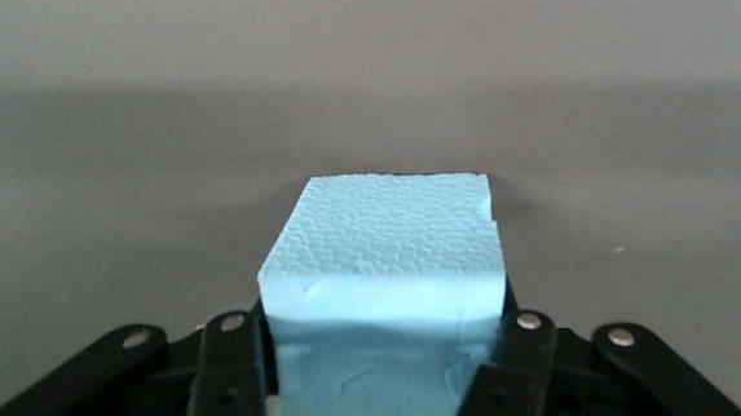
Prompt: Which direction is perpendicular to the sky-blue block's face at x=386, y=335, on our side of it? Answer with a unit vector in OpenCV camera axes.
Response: x=-0.09, y=0.37, z=-0.92

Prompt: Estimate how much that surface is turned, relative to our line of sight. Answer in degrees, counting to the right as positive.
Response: -4

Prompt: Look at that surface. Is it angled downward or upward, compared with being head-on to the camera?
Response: Down

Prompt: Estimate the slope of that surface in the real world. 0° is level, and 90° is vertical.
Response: 3°

